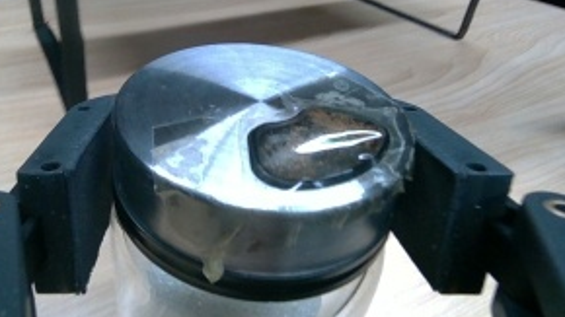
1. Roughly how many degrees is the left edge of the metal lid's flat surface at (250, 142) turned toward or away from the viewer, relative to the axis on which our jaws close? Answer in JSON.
{"direction": "toward", "degrees": 2}
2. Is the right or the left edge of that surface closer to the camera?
the left edge
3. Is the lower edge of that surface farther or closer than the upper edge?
closer
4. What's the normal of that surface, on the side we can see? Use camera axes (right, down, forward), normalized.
(0.17, -0.73, -0.67)
